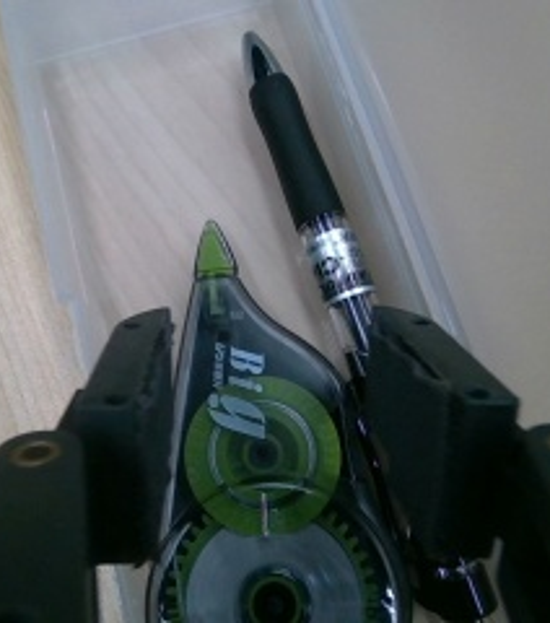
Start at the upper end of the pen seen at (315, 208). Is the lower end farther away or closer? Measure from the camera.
closer

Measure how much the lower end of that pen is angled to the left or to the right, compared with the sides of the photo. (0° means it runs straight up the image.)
right by 20°

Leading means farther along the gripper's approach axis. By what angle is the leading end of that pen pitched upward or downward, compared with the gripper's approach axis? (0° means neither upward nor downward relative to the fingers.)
up by 56°

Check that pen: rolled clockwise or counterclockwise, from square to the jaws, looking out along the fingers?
CCW

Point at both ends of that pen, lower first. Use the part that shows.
(376, 373) and (249, 32)

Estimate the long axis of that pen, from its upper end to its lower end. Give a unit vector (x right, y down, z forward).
(0.31, 0.92, -0.23)

